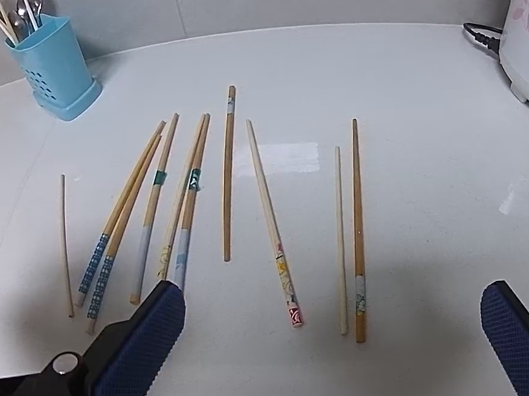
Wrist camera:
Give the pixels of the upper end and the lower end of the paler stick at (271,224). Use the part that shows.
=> (248,120) and (298,326)
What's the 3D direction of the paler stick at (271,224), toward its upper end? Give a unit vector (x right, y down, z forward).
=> x=-0.18, y=-0.77, z=0.62
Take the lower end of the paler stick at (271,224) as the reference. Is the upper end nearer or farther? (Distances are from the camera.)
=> farther
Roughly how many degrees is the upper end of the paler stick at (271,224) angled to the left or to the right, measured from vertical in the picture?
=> 14 degrees left
